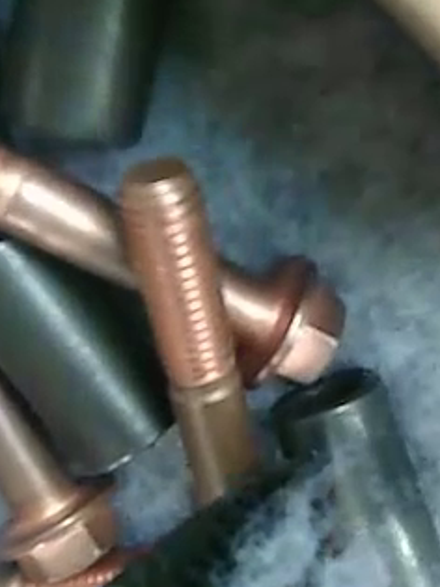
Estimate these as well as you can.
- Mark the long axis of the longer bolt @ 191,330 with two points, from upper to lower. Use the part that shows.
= 150,161 and 230,496
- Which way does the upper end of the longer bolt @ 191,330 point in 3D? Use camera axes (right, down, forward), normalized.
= x=-0.18, y=-0.86, z=-0.48
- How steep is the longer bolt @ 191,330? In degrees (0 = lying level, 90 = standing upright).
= 13°
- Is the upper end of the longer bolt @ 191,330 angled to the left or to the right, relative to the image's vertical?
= to the left
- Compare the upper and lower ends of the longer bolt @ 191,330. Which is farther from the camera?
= the lower end
